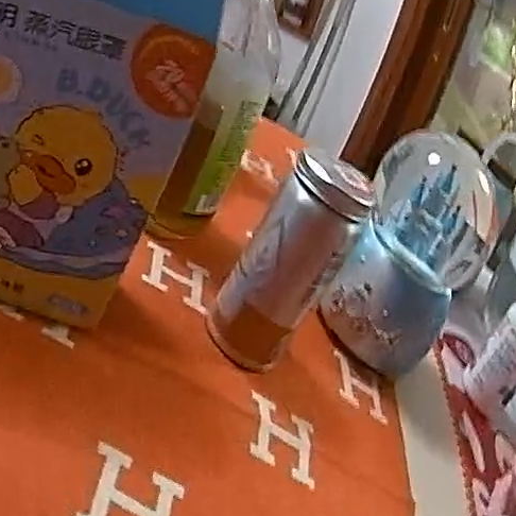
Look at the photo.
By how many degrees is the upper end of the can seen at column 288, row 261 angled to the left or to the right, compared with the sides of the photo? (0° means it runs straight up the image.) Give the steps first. Ends: upper column 341, row 159; lower column 228, row 358
Result: Right by 30°
